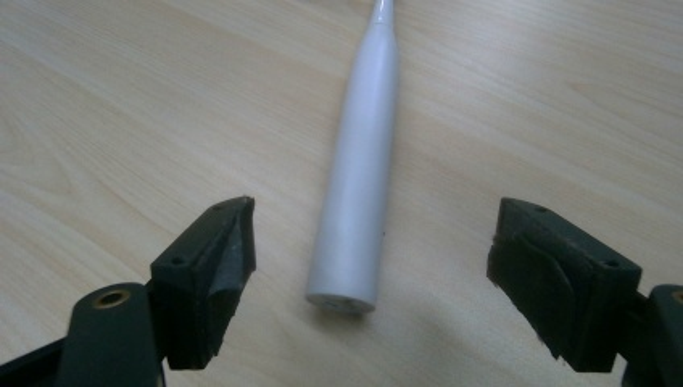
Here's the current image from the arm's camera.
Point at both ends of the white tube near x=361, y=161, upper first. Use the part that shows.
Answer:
x=385, y=0 and x=338, y=310
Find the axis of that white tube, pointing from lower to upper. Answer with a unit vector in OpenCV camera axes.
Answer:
(0.15, -0.86, 0.49)
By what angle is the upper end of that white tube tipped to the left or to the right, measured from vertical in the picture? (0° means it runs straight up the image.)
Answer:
Right by 9 deg
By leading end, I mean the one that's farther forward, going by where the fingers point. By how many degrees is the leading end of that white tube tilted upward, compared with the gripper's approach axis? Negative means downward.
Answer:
43
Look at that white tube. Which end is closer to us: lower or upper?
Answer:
Lower
